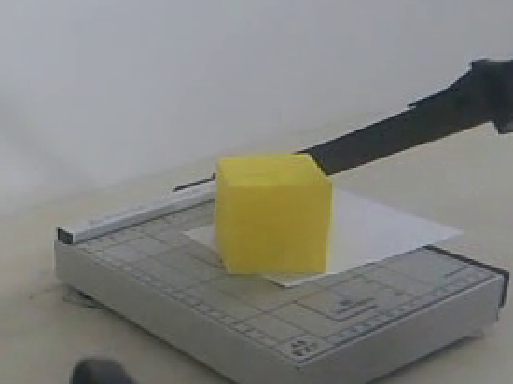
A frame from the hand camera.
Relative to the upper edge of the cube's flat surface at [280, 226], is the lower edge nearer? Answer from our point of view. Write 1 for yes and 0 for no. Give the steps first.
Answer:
Normal (right, down, forward): x=0.15, y=0.35, z=-0.92
Result: 0
